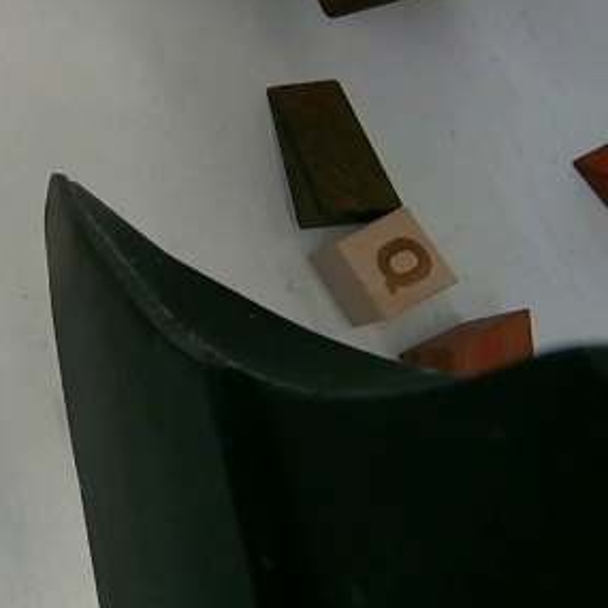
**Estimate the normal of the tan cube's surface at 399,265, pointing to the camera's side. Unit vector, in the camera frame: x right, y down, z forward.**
x=0.31, y=-0.14, z=-0.94

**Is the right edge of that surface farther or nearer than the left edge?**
farther

